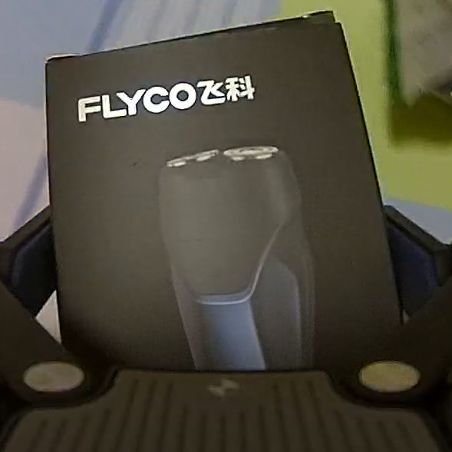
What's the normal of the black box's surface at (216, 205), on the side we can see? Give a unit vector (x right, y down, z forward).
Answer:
(-0.04, -0.15, -0.99)
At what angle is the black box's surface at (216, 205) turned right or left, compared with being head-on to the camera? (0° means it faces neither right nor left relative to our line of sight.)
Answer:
3 deg left
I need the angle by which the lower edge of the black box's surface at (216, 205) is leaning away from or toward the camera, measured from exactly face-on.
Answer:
11 deg toward
